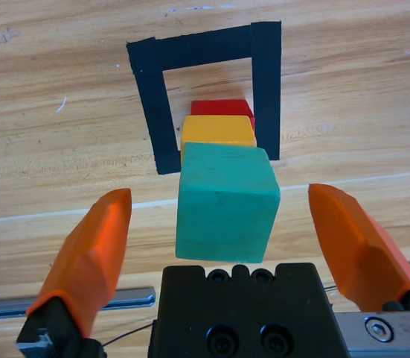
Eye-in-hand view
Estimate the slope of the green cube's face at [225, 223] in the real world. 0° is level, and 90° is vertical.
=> 1 degree
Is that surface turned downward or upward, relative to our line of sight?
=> down
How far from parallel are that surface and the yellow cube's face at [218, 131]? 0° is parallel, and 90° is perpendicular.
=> 87 degrees
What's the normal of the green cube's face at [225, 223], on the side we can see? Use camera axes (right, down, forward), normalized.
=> x=0.00, y=0.51, z=-0.86
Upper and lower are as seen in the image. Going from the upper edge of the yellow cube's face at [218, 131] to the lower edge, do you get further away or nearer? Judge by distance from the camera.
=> nearer
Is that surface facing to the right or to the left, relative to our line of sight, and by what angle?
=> 2 degrees left
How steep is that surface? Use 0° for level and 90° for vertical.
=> 88 degrees
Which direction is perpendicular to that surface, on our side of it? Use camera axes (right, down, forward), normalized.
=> x=-0.04, y=-0.83, z=-0.56
